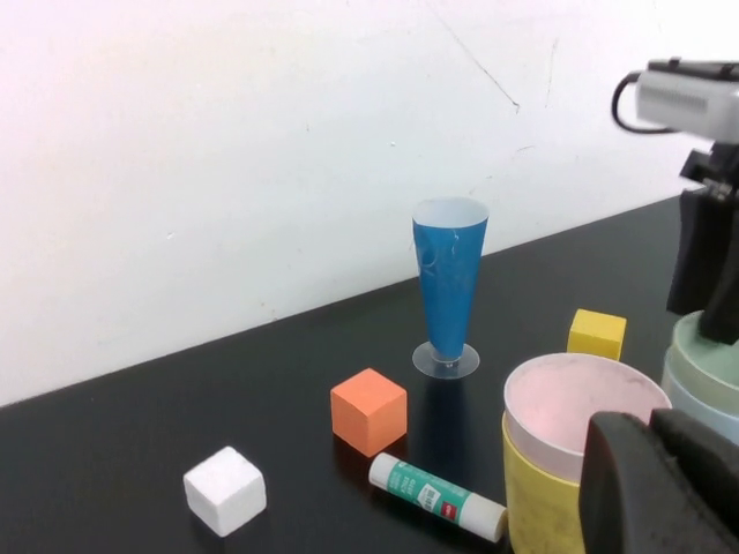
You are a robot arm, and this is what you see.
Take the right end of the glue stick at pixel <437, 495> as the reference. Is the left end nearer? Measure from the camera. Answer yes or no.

No

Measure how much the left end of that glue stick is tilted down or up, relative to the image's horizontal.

24° up

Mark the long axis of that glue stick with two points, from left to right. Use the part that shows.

<371, 466> and <506, 527>

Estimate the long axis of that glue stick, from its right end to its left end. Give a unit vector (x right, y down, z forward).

x=-0.83, y=-0.23, z=0.51

